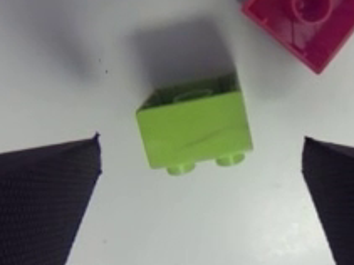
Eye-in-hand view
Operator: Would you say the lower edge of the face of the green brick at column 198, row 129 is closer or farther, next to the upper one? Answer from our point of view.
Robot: farther
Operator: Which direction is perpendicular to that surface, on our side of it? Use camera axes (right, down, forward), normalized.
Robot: (-0.10, 0.34, -0.94)
